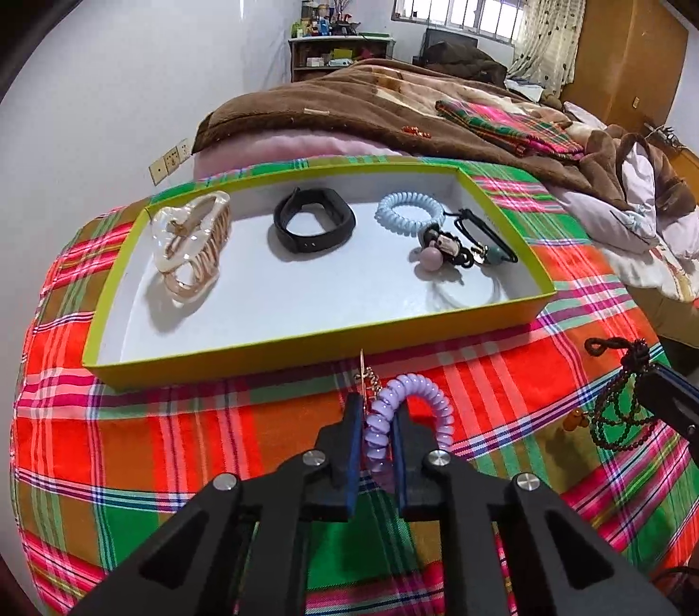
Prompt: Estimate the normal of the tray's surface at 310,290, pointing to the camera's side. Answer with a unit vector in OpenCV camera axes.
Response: x=0.01, y=-0.59, z=-0.81

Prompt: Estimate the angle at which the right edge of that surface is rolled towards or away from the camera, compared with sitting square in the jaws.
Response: Away from the camera by 4°.

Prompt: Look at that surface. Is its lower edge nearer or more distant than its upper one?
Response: Nearer.

